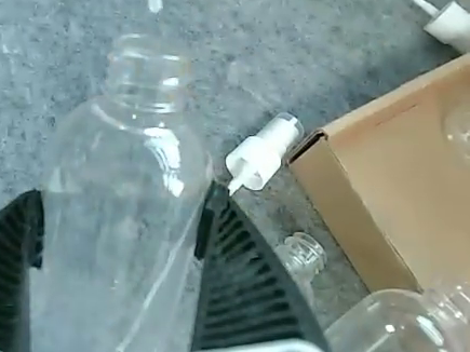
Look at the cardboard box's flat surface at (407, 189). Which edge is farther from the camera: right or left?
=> right
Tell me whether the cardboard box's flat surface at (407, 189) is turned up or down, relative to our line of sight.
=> up
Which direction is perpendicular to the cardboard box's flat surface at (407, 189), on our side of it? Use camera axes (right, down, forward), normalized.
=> x=0.32, y=-0.31, z=-0.90
